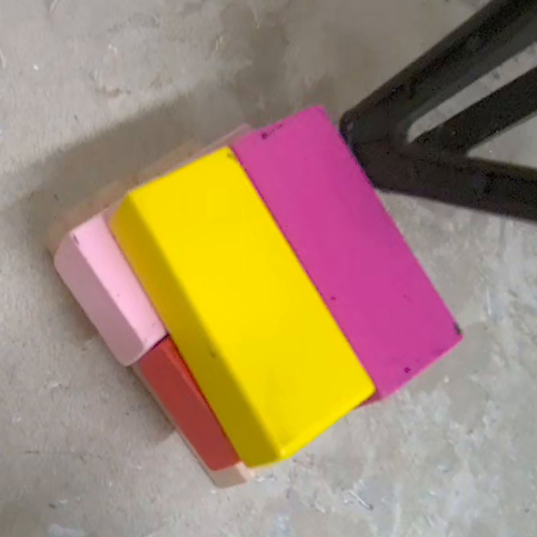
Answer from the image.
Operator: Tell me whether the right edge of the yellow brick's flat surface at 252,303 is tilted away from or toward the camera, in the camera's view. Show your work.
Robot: Normal (right, down, forward): x=0.51, y=-0.38, z=-0.77
Result: Away.
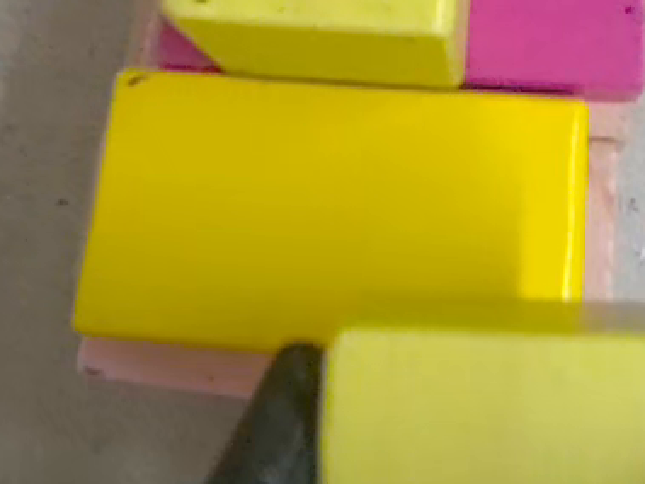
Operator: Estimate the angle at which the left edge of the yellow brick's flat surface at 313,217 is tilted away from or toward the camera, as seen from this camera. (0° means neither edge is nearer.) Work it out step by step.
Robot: Normal (right, down, forward): x=-0.15, y=-0.01, z=-0.99
Result: 9° away.
